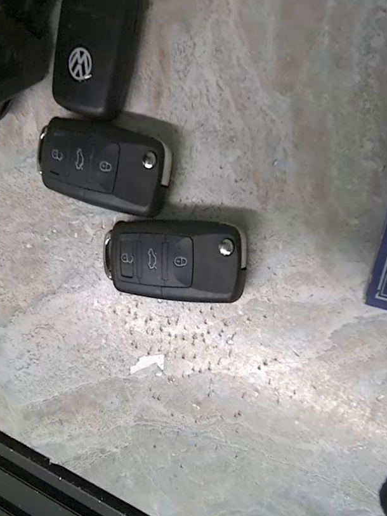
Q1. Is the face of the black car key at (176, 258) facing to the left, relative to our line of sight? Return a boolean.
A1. true

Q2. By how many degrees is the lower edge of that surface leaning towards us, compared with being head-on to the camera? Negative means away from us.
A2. 1

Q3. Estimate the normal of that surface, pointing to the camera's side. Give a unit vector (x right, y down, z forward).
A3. (-0.29, -0.02, -0.96)

